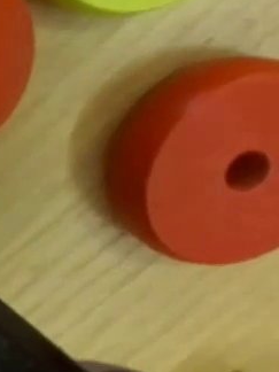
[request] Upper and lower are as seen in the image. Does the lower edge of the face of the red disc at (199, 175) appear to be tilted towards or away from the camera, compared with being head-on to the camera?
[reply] away
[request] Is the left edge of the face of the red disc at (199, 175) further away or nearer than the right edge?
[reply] nearer
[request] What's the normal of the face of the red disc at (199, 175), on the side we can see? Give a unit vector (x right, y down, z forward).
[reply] x=0.56, y=0.36, z=-0.74
